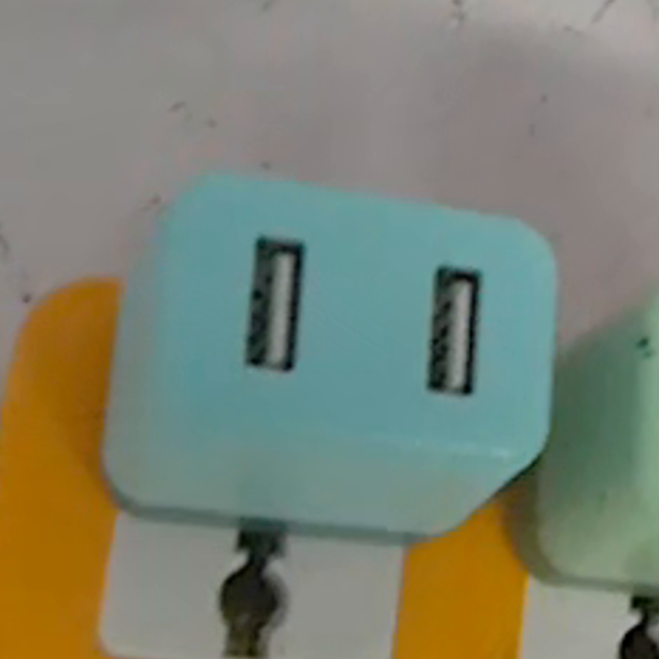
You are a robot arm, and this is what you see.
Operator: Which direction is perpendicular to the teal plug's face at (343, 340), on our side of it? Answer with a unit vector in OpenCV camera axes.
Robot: (0.21, -0.22, -0.95)
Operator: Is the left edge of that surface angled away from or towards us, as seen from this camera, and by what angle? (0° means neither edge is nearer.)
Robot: towards us by 13°
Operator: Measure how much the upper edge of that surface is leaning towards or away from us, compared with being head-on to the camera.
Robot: away from us by 13°
